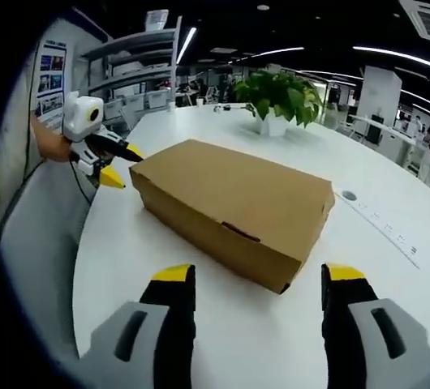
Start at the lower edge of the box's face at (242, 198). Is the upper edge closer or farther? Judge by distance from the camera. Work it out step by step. Normal (right, down, forward): [-0.08, -0.80, -0.59]
Result: farther
